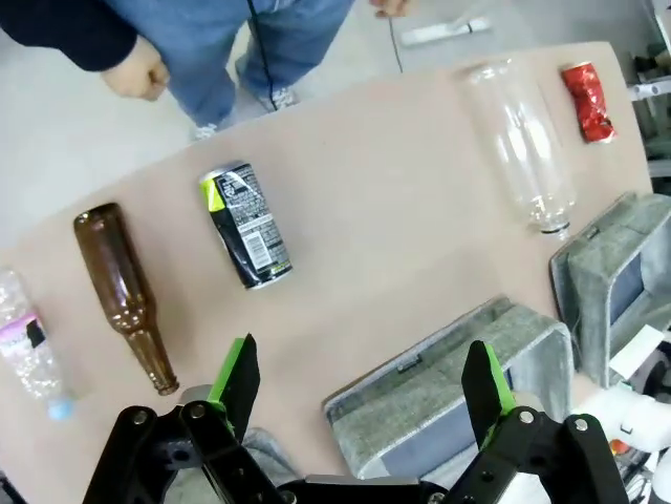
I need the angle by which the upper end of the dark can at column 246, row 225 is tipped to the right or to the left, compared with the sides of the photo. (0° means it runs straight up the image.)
To the left by 22 degrees.
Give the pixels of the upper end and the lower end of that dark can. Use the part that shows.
column 223, row 165 and column 270, row 283
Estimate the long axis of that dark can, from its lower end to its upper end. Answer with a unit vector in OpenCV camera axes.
[-0.35, -0.92, -0.16]
